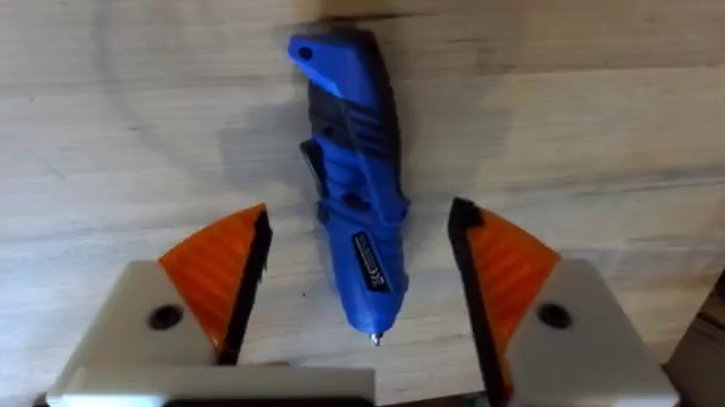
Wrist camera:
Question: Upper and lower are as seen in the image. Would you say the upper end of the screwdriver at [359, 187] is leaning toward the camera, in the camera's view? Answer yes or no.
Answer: yes

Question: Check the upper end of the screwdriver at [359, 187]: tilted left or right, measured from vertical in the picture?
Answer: left

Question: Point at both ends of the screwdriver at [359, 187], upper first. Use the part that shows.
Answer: [336, 26] and [381, 344]

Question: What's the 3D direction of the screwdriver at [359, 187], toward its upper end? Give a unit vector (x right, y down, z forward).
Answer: [-0.13, -0.89, -0.45]

